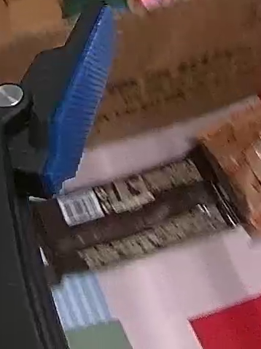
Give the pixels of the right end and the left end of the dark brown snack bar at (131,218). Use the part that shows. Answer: (222,185) and (38,242)
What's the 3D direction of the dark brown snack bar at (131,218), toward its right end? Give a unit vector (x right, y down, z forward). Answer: x=0.94, y=-0.34, z=0.00
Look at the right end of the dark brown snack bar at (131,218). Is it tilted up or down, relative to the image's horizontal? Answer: Up.
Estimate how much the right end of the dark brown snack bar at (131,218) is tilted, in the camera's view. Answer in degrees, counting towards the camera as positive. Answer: 2
